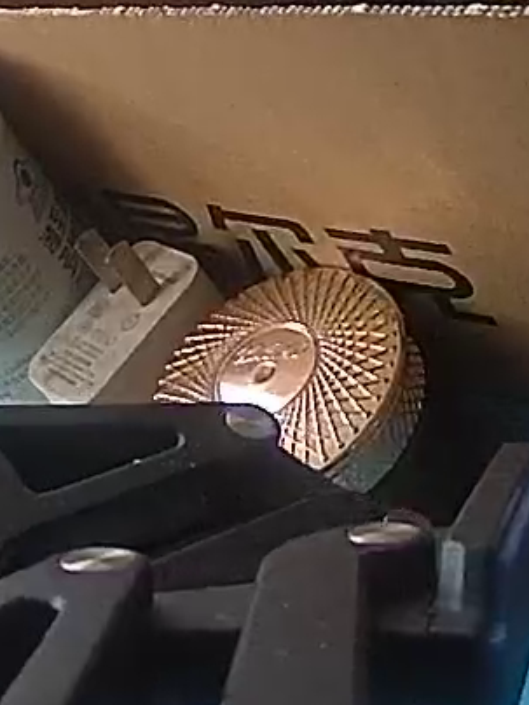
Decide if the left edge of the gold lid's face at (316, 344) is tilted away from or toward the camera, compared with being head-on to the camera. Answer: Away
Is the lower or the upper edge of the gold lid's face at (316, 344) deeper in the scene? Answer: Upper
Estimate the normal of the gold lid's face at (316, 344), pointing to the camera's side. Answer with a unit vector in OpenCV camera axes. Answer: [-0.49, -0.60, -0.64]
